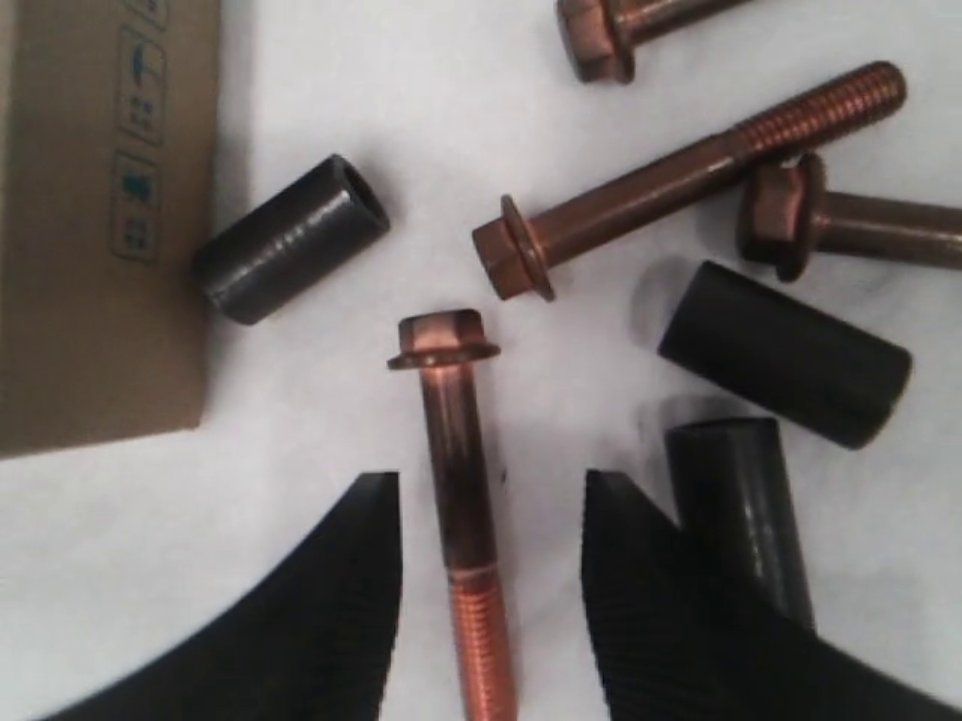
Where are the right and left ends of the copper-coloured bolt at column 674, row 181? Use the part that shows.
column 903, row 75 and column 485, row 269

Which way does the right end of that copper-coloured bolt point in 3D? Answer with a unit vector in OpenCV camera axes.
(0.91, -0.41, -0.10)

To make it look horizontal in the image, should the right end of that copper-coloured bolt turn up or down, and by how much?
Turn it 25° down

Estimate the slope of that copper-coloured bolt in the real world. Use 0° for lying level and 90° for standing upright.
5°

